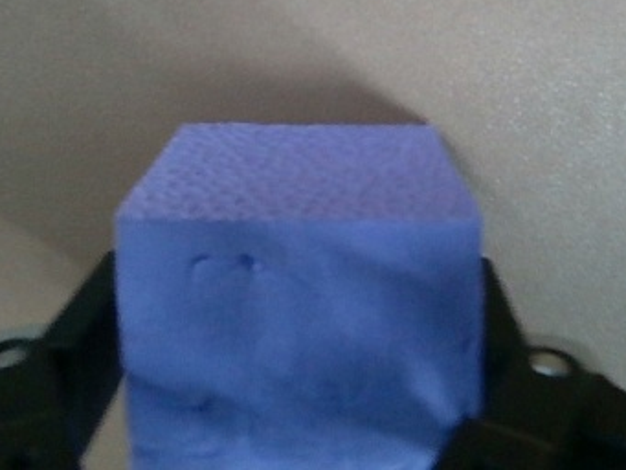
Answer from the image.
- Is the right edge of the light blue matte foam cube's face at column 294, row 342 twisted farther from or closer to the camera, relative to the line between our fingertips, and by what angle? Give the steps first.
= Normal (right, down, forward): (-0.05, 0.39, -0.92)
Line between the fingertips: (1.00, -0.01, -0.05)
Result: 0 degrees
